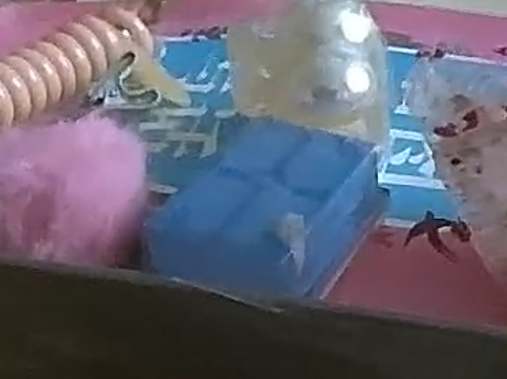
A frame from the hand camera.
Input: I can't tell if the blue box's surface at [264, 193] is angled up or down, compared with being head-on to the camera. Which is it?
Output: Up
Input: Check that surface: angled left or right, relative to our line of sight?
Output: Left
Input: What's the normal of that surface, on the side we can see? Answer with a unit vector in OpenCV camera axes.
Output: [-0.10, -0.79, -0.61]
